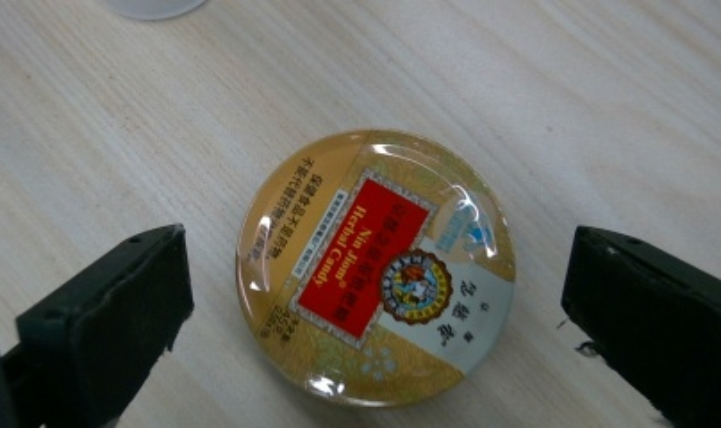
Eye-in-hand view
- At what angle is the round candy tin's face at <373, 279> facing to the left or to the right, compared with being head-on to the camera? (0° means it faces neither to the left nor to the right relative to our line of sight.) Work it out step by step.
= Normal (right, down, forward): [0.01, -0.11, -0.99]
Result: 3 degrees right
